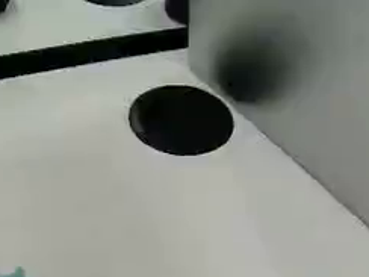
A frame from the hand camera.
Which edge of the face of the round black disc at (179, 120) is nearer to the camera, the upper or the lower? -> The lower edge.
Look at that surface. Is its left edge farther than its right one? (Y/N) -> N
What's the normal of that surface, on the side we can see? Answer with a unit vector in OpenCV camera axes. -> [0.26, -0.77, -0.58]
